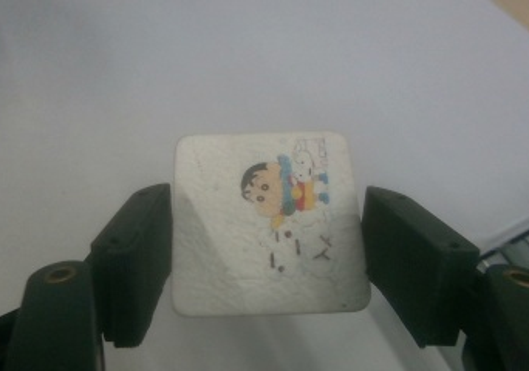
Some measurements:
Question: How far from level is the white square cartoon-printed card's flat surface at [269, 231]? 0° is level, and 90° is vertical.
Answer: 10°.

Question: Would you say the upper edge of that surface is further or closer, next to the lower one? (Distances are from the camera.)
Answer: Further.

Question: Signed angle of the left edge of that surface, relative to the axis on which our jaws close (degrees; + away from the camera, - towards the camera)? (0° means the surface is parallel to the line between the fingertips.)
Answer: 2

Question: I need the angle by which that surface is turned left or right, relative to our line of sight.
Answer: 4° right.

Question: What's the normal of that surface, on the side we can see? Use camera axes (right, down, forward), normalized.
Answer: [0.06, -0.29, -0.95]

